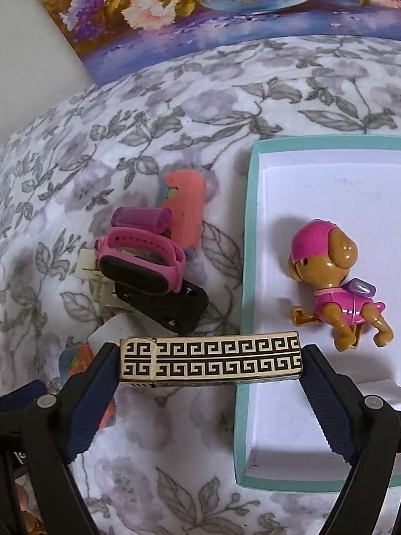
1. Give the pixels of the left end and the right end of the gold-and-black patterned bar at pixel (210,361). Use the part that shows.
(120,363) and (300,353)
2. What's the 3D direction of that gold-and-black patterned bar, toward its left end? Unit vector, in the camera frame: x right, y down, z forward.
x=-1.00, y=0.06, z=0.03
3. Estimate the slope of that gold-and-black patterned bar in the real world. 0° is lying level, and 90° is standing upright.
18°.
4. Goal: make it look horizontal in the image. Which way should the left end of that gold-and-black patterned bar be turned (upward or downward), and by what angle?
Turn it 3° up.
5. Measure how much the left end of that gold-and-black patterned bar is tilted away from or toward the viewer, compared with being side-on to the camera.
0°.
